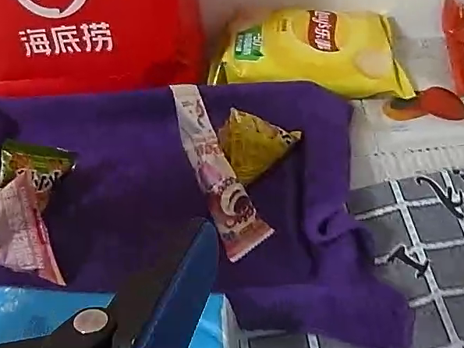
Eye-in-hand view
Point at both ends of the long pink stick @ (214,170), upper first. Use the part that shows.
(177,85) and (253,253)
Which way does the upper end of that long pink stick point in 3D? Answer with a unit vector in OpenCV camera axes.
[-0.41, -0.91, -0.06]
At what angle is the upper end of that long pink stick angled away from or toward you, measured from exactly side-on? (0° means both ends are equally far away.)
toward by 3°
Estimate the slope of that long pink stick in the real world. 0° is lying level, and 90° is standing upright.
45°
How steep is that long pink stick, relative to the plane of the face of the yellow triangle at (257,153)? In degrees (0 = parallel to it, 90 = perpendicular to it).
26°
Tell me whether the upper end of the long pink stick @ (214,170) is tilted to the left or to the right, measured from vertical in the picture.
left
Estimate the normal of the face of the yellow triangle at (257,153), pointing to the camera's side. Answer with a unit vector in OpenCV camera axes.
[0.66, 0.23, -0.71]
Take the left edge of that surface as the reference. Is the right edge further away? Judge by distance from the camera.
yes
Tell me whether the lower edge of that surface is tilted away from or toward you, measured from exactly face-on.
away
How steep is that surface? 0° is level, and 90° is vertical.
73°
